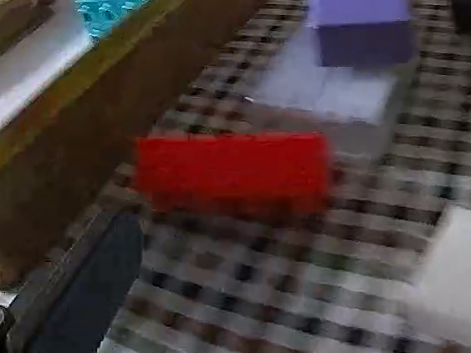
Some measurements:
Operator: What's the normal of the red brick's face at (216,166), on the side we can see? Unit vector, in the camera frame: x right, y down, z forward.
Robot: [-0.39, 0.01, -0.92]
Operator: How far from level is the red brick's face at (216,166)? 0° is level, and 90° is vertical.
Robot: 44 degrees
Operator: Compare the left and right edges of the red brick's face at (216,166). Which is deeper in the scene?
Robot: left
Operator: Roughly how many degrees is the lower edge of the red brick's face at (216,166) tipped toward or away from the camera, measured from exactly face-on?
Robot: 0 degrees
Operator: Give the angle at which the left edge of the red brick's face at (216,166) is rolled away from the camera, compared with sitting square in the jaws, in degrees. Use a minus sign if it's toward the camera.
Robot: 13
